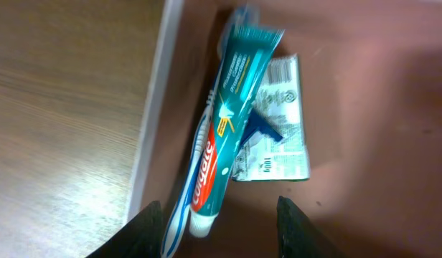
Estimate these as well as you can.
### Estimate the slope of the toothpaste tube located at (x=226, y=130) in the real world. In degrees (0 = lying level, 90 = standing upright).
8 degrees.

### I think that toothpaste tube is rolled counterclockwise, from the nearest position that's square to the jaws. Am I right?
Nope.

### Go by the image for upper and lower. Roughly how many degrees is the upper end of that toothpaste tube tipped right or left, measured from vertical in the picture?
16 degrees right.

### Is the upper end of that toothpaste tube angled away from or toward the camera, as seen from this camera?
Toward.

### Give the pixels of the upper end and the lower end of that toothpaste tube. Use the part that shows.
(x=256, y=23) and (x=195, y=236)

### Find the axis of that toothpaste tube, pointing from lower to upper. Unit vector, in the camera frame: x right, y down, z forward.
(0.25, -0.92, -0.30)

